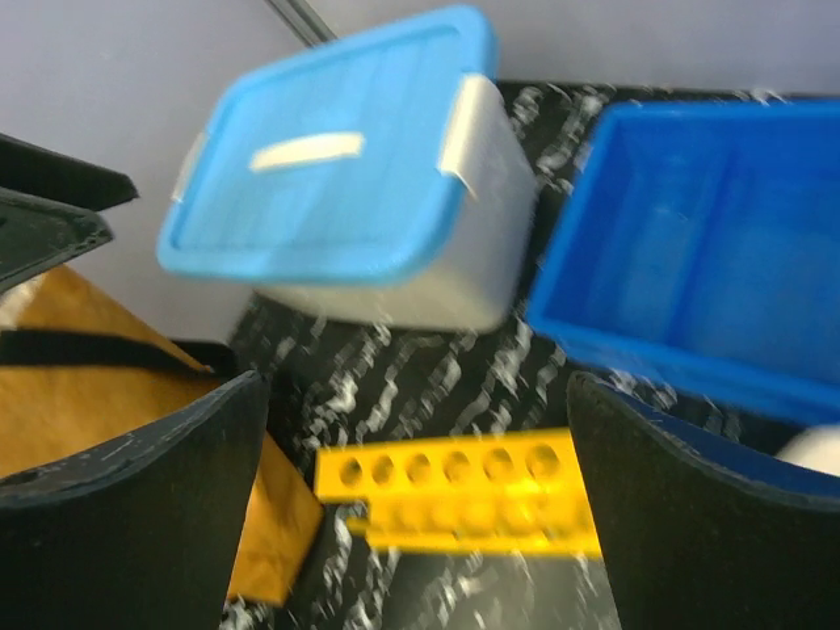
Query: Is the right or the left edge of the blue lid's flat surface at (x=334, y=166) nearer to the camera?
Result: right
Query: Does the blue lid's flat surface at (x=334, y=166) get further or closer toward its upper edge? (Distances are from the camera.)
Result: further
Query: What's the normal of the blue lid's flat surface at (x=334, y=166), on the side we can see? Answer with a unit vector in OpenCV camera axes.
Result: [-0.51, -0.37, -0.77]
